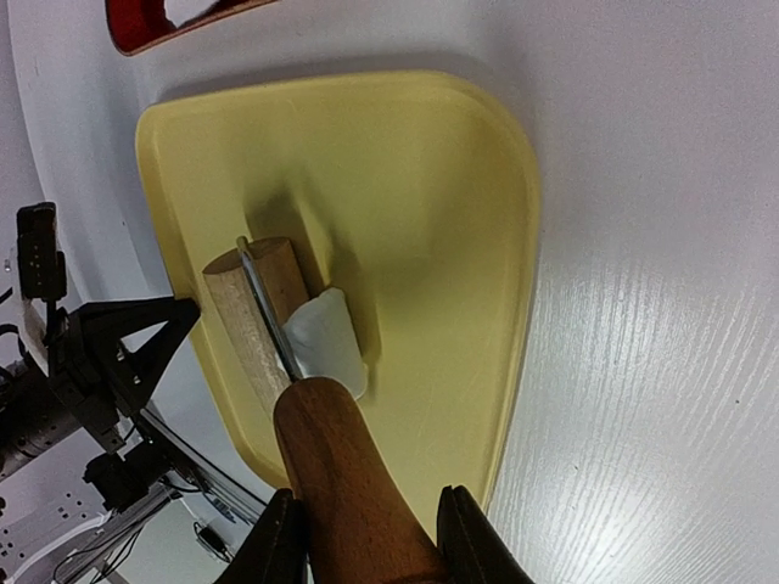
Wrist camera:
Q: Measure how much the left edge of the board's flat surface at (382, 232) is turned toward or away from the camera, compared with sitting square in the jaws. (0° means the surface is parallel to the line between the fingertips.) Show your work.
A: Normal (right, down, forward): x=-0.53, y=0.46, z=-0.71
Line between the fingertips: x=1.00, y=-0.01, z=0.02
Result: 33° away
